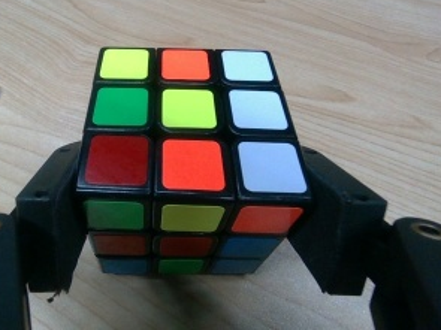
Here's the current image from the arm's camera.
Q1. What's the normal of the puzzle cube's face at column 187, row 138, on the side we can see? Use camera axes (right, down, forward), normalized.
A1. x=0.20, y=-0.54, z=-0.82

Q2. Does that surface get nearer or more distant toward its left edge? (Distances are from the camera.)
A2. nearer

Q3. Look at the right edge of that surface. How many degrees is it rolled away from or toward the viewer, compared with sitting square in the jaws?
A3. 1° away

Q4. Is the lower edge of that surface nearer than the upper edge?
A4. yes

